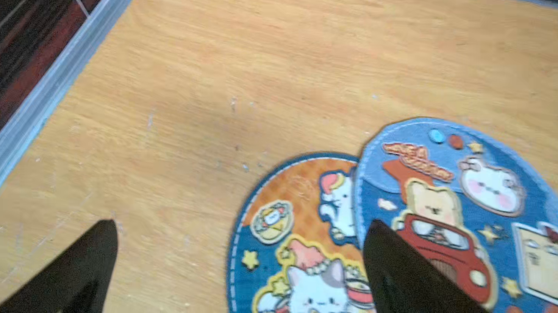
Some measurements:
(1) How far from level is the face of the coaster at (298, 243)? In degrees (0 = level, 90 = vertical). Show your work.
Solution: Normal (right, down, forward): x=0.16, y=-0.28, z=-0.95
Up: x=0.16, y=-0.30, z=-0.94
Result: 1 degree
